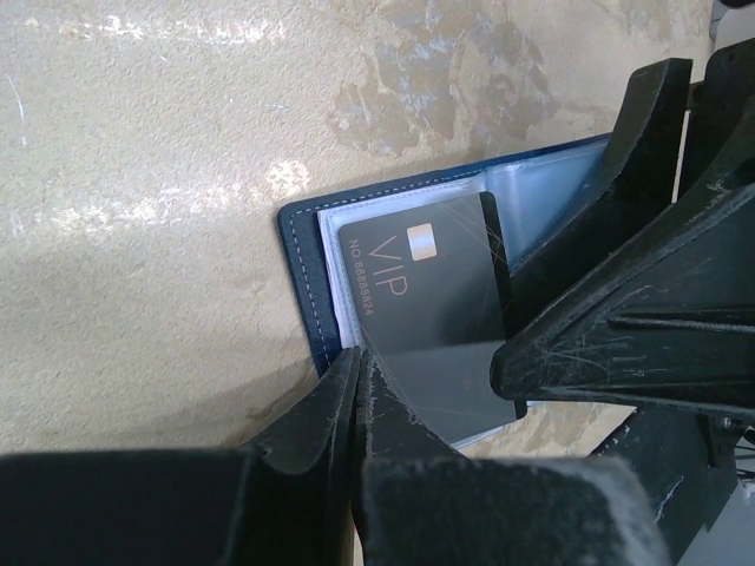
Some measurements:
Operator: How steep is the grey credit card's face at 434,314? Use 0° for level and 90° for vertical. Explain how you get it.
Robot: Normal (right, down, forward): (0.29, 0.10, -0.95)
Up: (0.57, -0.01, -0.82)
Result: 19°
